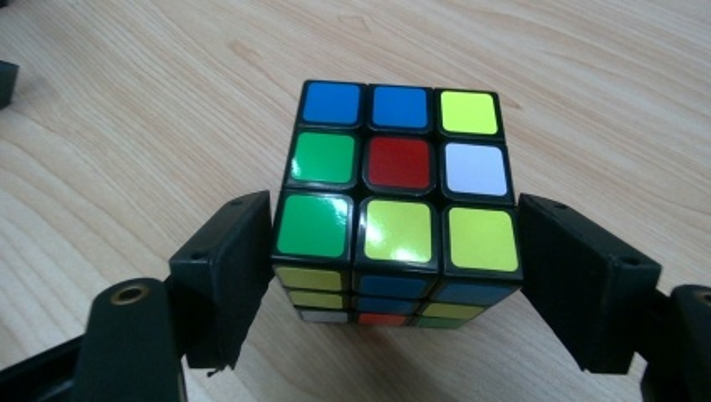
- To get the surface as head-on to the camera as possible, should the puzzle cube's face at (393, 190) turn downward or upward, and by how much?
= turn it downward by 28 degrees
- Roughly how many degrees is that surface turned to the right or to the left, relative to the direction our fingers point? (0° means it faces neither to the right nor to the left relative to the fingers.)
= 0 degrees
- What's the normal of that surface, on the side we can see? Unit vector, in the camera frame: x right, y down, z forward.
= x=0.01, y=-0.44, z=-0.90
